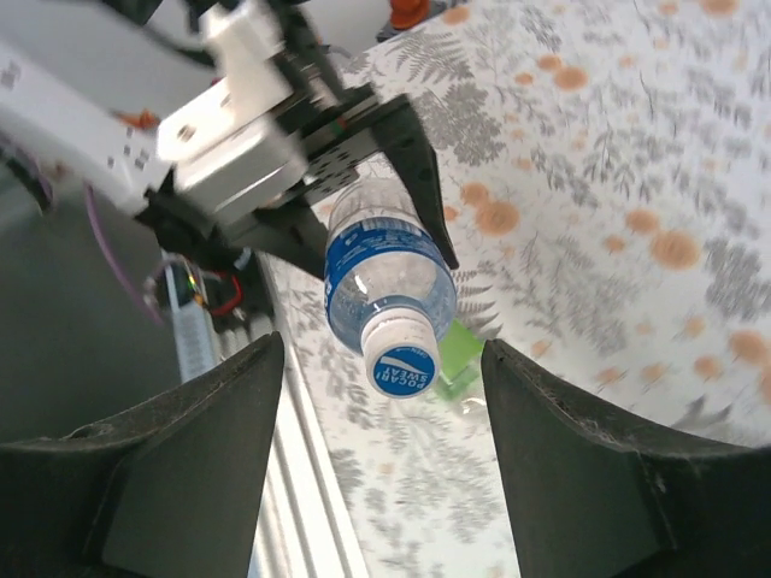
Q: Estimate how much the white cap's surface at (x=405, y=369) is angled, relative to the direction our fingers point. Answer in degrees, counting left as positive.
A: -5
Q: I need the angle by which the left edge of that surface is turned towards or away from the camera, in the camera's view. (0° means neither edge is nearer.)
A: 7° towards
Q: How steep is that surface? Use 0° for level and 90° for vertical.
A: 55°
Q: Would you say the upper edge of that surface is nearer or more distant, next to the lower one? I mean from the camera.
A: nearer
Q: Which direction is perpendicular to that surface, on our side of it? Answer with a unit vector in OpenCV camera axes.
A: [0.07, 0.42, -0.91]
